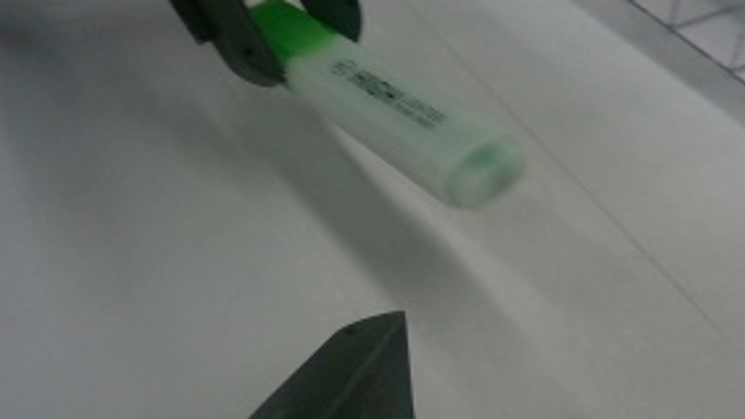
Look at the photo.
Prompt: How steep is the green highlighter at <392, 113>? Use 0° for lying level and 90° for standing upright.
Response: 0 degrees

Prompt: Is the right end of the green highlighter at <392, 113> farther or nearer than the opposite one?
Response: nearer

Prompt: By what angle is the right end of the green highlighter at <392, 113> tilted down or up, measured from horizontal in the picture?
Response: down by 34 degrees

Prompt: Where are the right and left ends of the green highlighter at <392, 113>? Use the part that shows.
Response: <510, 193> and <250, 16>

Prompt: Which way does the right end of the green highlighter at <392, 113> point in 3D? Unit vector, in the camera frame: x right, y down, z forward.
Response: (0.61, 0.48, -0.63)

